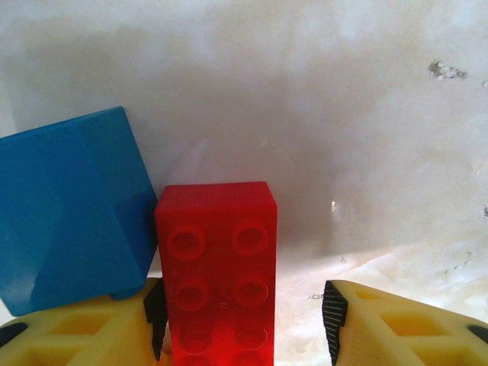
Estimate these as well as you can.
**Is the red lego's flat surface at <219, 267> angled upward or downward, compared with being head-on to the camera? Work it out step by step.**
Normal (right, down, forward): (0.06, 0.29, -0.96)
Result: downward

